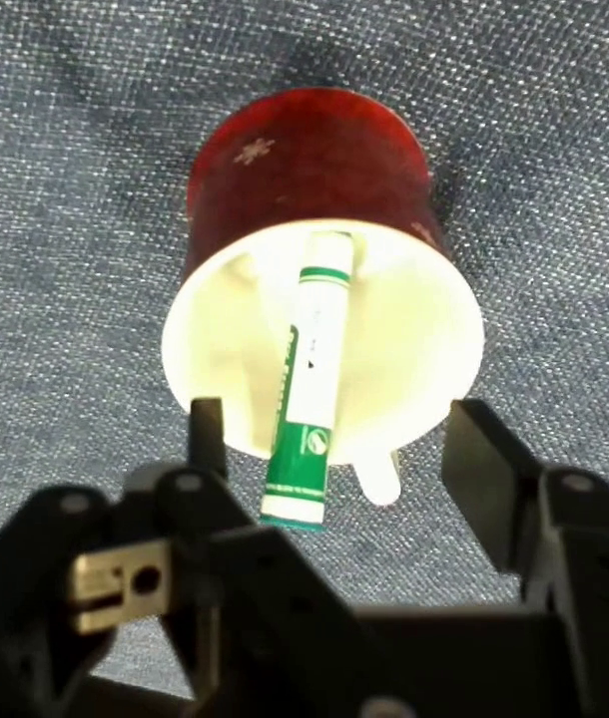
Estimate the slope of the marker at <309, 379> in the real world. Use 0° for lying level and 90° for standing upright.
41°
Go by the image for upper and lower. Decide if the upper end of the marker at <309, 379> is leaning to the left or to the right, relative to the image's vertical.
right
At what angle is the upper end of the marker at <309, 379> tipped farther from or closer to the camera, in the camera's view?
0°
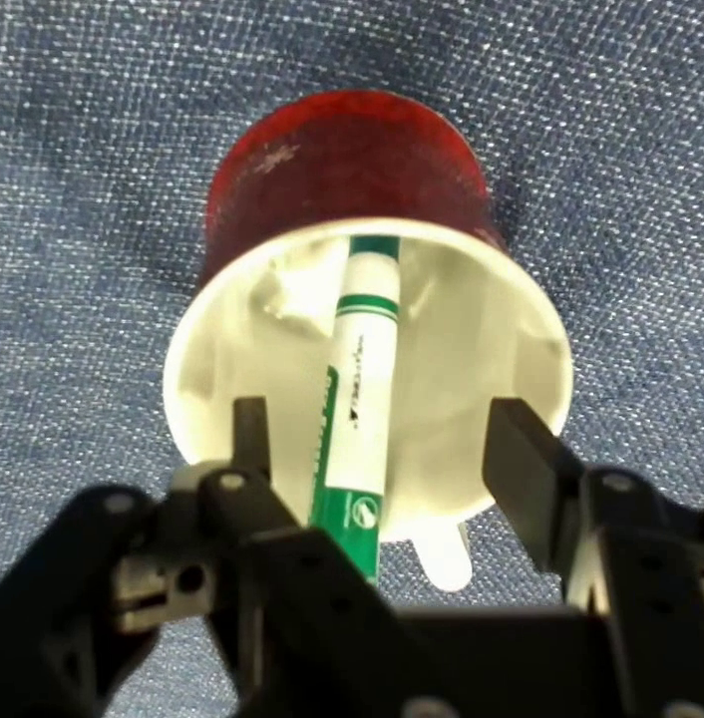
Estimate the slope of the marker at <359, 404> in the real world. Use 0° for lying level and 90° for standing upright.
53°
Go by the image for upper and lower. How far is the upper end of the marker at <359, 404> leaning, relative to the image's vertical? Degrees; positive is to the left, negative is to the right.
-6
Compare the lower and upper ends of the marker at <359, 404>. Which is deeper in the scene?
upper
